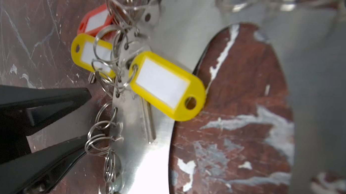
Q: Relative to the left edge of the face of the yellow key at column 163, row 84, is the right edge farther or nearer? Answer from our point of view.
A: Nearer
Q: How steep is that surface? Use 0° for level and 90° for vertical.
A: 9°
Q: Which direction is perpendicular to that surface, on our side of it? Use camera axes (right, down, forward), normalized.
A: x=-0.36, y=-0.19, z=-0.91
